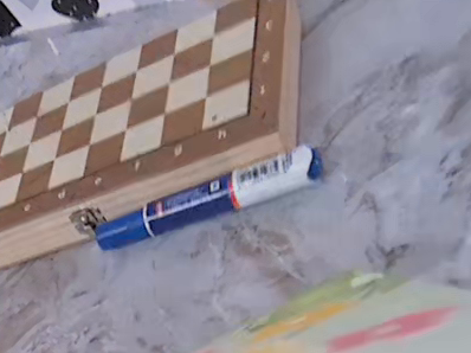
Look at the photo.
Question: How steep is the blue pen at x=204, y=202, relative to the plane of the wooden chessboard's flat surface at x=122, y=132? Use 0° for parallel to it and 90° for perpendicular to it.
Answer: 2°

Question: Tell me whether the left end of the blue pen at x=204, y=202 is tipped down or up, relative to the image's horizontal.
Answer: down

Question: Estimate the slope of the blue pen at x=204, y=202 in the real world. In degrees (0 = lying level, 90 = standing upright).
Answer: 2°

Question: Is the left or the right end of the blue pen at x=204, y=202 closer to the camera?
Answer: right

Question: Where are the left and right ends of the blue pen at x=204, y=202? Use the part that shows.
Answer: x=96, y=241 and x=321, y=160

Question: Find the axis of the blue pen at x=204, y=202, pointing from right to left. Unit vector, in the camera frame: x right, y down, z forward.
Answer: (-0.91, 0.28, 0.32)

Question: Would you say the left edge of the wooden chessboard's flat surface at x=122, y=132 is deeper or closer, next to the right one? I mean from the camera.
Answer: deeper

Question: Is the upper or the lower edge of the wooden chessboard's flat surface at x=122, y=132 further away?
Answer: upper

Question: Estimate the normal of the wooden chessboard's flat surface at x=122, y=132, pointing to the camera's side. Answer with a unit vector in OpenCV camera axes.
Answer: (-0.38, -0.69, -0.62)

